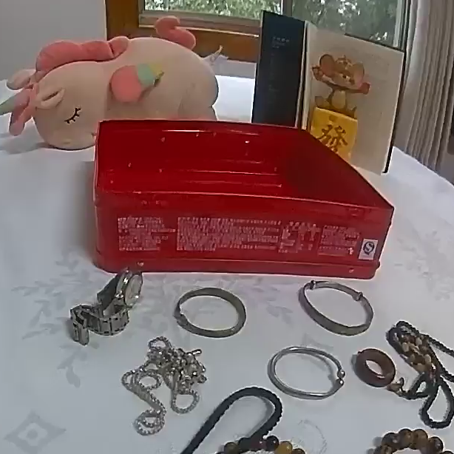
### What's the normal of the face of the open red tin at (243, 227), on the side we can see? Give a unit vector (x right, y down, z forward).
(0.20, 0.44, -0.88)

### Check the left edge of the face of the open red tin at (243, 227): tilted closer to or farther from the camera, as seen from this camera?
closer to the camera

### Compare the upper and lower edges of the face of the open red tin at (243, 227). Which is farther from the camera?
the lower edge

